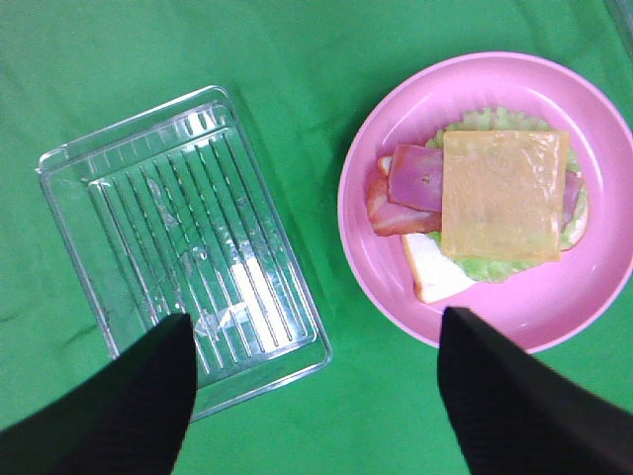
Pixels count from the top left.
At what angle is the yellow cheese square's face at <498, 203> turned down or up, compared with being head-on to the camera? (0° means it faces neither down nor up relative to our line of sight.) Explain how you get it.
Normal (right, down, forward): x=0.01, y=0.18, z=-0.98
Result: 7 degrees down.
